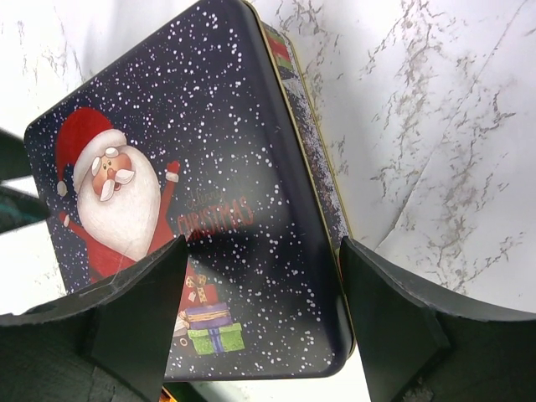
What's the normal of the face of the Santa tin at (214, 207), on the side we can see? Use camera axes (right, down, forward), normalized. (-0.43, 0.12, -0.90)
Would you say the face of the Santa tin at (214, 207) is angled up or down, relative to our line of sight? Down
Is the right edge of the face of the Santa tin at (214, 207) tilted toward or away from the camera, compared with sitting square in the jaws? Toward
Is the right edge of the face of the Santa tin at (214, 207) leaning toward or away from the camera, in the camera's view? Toward
